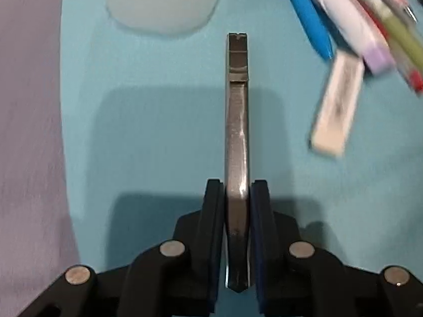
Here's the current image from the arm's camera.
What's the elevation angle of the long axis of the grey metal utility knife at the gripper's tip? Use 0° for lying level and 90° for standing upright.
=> 8°
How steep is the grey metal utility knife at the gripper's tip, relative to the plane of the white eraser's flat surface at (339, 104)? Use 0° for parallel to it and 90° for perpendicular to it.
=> 6°
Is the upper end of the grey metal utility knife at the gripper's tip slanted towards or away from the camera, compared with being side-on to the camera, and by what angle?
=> 12° away from the camera
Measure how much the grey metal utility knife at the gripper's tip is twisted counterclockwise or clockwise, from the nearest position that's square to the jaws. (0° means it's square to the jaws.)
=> 0°
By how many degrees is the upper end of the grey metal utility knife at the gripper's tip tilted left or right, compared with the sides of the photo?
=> 0°
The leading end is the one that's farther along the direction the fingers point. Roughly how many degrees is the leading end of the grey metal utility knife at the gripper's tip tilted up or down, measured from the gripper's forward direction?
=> 55° up
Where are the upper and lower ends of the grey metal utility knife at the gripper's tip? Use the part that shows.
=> (237, 32) and (236, 292)
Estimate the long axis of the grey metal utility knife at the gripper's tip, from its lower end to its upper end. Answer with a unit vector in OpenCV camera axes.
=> (0.03, -0.98, 0.19)
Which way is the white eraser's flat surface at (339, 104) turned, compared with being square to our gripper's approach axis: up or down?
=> Up
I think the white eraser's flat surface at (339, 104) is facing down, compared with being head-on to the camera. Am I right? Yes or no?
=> No
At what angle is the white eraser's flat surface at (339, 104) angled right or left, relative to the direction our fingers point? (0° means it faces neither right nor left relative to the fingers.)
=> 4° right
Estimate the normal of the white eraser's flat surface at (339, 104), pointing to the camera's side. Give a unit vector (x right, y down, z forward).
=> (-0.02, -0.28, -0.96)
